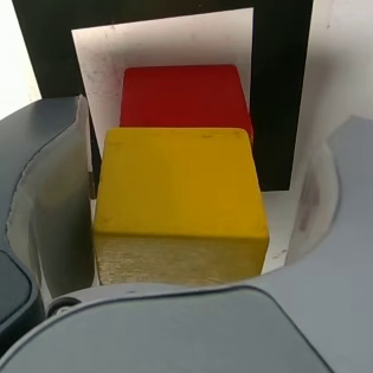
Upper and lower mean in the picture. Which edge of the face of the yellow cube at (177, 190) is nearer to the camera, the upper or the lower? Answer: the lower edge
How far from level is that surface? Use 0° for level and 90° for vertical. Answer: 86°
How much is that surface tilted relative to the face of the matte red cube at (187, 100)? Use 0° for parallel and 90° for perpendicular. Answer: 3°
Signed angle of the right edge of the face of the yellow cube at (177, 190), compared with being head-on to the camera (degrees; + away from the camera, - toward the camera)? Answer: 0
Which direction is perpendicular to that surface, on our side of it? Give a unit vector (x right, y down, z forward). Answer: (0.02, -0.64, -0.77)
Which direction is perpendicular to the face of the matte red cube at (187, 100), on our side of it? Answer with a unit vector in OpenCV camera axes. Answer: (0.02, -0.68, -0.73)
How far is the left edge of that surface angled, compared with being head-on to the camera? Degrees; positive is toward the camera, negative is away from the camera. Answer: 1
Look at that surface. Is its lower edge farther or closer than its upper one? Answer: closer
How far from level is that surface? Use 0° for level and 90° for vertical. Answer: 89°
